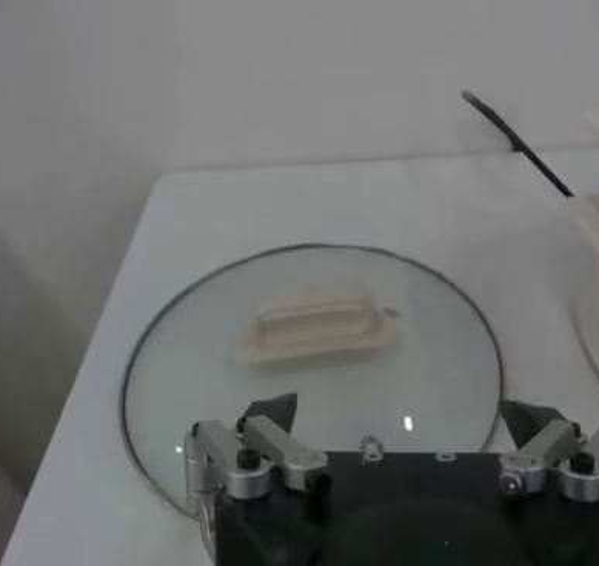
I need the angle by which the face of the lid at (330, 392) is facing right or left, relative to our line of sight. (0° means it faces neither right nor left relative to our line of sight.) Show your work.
Normal (right, down, forward): x=-0.10, y=-0.75, z=-0.65
Result: left by 5°

